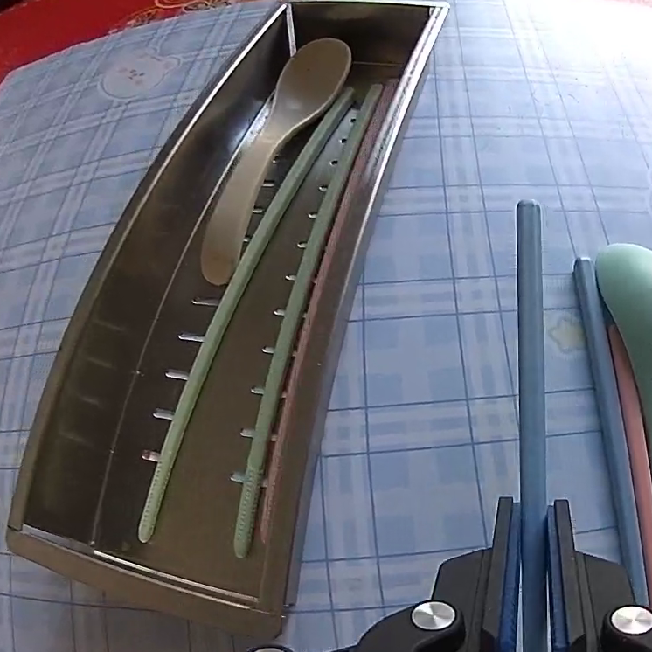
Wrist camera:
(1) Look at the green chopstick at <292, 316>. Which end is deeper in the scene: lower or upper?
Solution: the upper end
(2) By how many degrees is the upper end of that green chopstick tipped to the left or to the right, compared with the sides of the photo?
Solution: to the right by 16°
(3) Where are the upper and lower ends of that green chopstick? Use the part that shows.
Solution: <379, 83> and <239, 558>
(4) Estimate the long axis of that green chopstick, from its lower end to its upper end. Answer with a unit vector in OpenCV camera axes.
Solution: [0.23, -0.86, 0.45]
